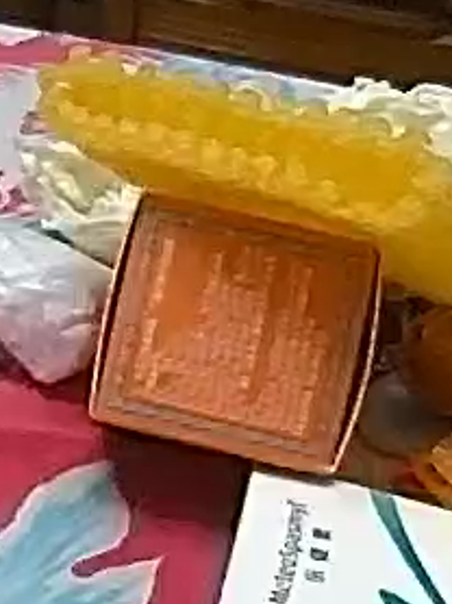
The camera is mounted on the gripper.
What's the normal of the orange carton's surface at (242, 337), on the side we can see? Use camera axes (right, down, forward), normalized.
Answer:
x=0.06, y=-0.10, z=-0.99
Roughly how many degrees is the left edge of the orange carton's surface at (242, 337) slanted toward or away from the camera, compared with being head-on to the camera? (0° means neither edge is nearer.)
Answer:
4° toward
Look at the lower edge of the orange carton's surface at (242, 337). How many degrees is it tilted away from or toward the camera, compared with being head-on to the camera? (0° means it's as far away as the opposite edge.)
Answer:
4° toward
